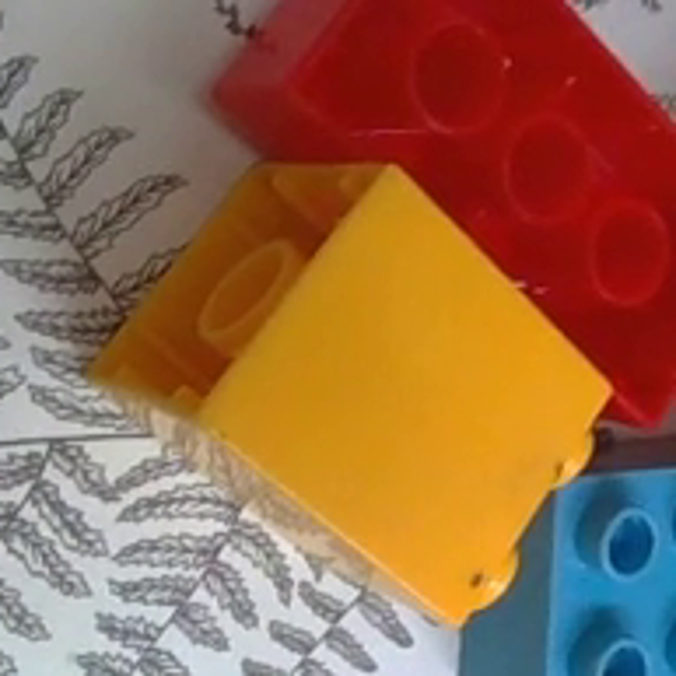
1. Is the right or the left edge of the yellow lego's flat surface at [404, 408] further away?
the right edge
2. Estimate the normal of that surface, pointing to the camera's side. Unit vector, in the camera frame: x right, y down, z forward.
[0.47, 0.10, -0.88]
